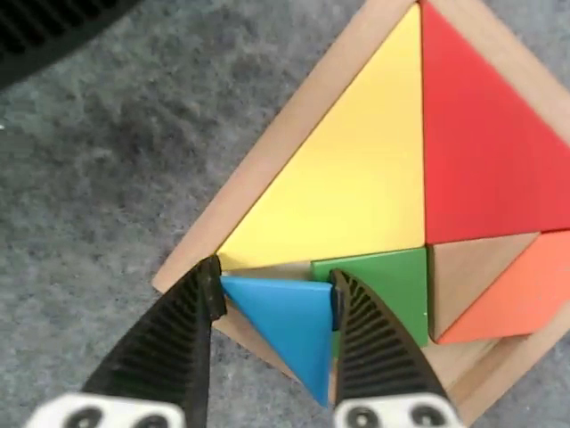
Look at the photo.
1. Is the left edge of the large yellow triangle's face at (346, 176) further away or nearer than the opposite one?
nearer
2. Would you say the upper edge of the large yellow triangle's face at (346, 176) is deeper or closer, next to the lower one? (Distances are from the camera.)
closer
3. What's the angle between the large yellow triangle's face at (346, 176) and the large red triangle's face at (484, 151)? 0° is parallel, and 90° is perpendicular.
1 degree
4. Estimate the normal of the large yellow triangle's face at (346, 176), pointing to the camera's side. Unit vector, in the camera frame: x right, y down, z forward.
(0.07, 0.27, -0.96)
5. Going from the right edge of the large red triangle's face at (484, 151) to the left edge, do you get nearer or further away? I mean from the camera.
nearer
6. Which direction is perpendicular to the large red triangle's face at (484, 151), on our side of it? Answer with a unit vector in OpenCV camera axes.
(0.07, 0.25, -0.97)
